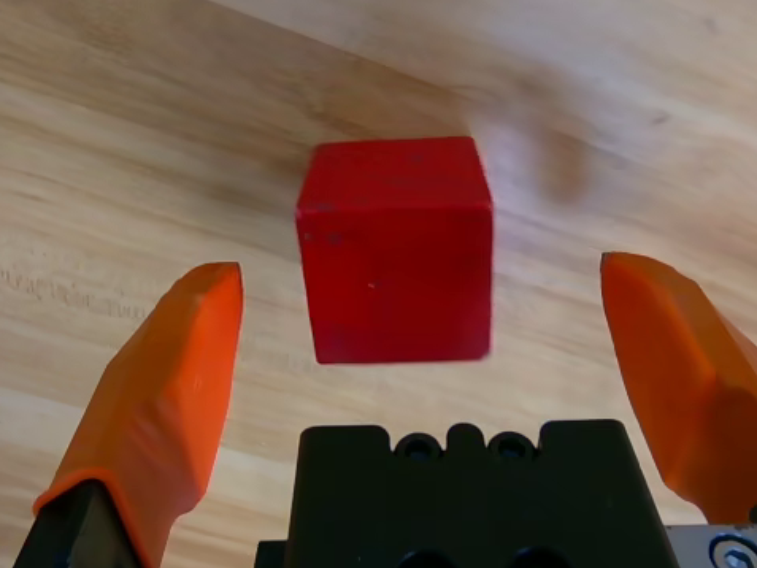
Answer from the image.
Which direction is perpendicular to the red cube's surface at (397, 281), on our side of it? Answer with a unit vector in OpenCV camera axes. [-0.03, 0.53, -0.85]
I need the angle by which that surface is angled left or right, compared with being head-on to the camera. 0 deg.
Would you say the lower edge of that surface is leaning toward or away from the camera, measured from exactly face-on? Away from the camera.
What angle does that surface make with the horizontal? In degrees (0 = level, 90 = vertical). 1 deg.
